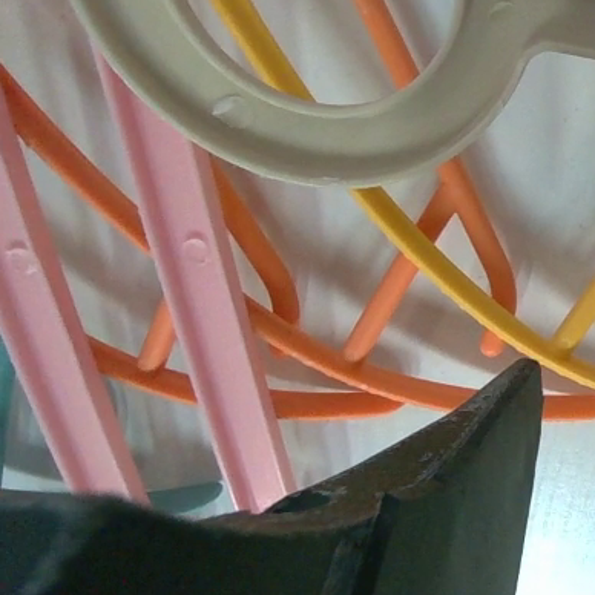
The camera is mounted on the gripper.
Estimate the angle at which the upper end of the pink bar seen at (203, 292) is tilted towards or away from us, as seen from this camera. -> towards by 18 deg
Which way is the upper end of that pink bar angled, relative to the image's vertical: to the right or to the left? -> left
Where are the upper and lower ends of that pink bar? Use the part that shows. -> (130, 56) and (269, 506)
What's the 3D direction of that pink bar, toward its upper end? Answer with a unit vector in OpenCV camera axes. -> x=-0.21, y=-0.92, z=-0.32
